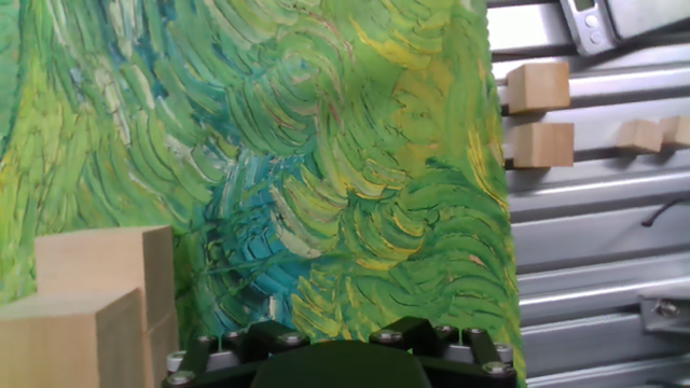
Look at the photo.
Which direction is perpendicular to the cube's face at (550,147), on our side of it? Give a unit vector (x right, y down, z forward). x=0.05, y=0.00, z=-1.00
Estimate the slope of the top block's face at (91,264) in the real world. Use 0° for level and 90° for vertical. 5°
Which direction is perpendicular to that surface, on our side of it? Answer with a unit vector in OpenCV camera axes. x=0.08, y=-0.07, z=-0.99
